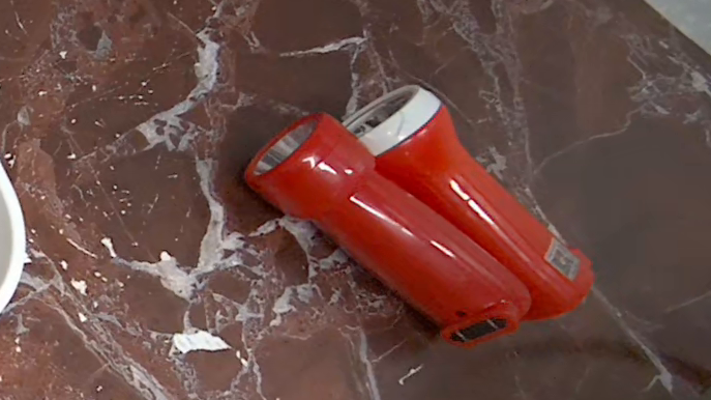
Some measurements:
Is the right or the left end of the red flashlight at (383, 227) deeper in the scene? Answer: The right end
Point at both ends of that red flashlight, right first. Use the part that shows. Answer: (508, 333) and (277, 137)
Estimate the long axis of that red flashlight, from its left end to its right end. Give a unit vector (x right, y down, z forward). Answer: (0.63, 0.68, 0.37)
